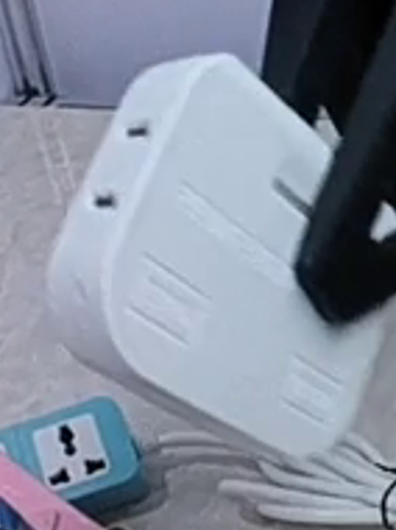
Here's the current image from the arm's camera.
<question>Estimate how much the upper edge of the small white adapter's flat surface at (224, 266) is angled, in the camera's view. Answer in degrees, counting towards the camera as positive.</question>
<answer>2</answer>
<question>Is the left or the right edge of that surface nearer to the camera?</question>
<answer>the left edge</answer>
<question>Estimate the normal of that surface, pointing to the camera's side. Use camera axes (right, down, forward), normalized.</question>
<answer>(0.62, 0.03, -0.78)</answer>
